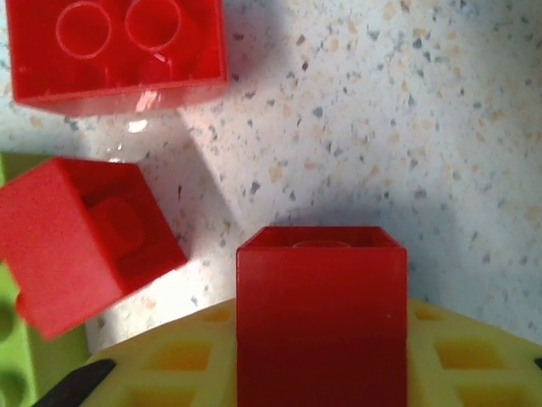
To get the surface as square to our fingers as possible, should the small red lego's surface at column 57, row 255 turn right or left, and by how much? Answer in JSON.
{"turn": "right", "degrees": 1}
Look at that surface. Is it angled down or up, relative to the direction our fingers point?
Up.
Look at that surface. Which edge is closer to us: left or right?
The right edge.
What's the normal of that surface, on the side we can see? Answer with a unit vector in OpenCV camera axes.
[-0.14, 0.05, -0.99]
